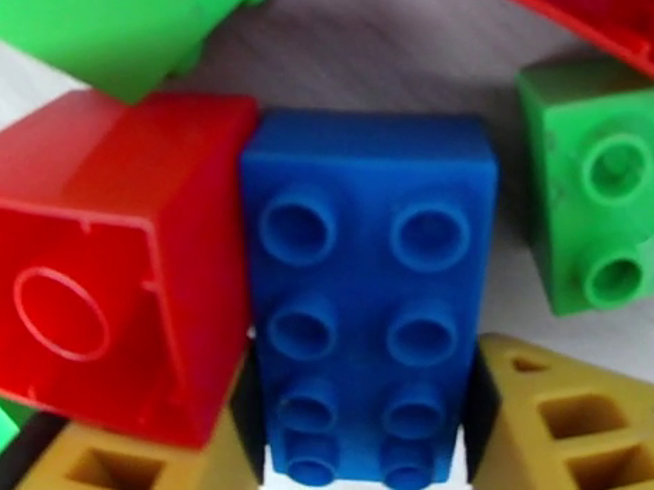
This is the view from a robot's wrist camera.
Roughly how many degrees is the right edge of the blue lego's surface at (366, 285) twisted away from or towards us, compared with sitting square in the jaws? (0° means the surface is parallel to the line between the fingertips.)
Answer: towards us by 4°
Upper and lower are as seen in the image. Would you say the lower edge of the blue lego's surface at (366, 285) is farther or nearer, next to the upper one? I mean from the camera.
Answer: farther
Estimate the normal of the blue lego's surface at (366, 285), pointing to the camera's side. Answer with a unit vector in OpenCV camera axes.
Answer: [-0.15, 0.50, -0.85]
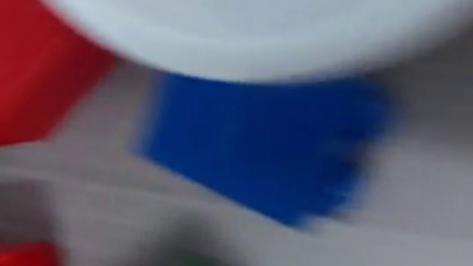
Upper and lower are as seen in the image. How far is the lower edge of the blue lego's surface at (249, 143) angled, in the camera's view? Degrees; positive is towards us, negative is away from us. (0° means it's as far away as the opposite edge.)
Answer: -6
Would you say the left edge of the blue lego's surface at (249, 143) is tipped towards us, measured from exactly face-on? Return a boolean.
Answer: false
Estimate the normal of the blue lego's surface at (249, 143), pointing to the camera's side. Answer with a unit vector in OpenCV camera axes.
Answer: [-0.34, 0.09, -0.93]
